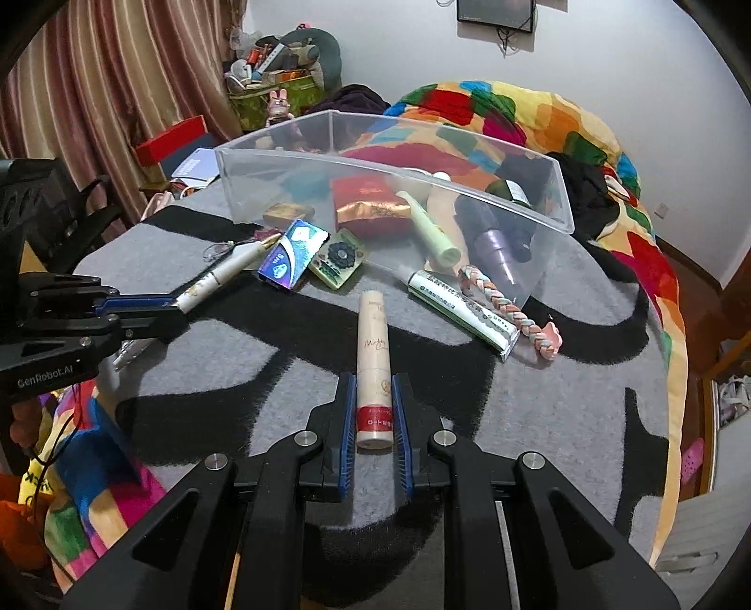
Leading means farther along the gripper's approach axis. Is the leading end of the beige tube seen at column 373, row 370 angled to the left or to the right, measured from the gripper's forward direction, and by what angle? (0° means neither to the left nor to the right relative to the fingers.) To the left by 1°
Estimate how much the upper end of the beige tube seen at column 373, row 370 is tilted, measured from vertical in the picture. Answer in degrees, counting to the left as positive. 1
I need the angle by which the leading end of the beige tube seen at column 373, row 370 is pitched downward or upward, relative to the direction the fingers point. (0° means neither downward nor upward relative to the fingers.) Upward by 34°
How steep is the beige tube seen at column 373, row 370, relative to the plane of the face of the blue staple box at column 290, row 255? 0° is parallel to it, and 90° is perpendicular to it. 23°
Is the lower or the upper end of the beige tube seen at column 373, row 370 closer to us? The lower end
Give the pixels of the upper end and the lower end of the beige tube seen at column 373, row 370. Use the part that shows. column 371, row 290 and column 375, row 450
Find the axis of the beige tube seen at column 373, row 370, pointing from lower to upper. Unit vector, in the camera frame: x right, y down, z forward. [-0.02, -0.74, 0.67]
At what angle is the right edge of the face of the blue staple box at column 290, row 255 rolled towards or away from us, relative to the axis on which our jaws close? Away from us by 3°
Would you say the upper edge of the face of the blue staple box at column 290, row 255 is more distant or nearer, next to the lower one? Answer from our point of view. More distant
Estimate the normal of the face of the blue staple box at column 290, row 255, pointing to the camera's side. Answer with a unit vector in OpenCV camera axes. [0.07, -0.32, -0.94]
